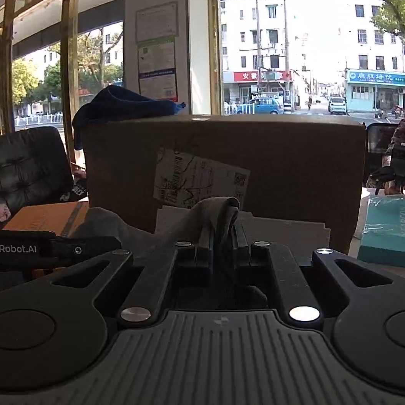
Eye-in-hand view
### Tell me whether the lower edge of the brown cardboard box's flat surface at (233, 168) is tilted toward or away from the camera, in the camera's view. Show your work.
Normal (right, down, forward): x=-0.39, y=0.30, z=-0.87
Result: away

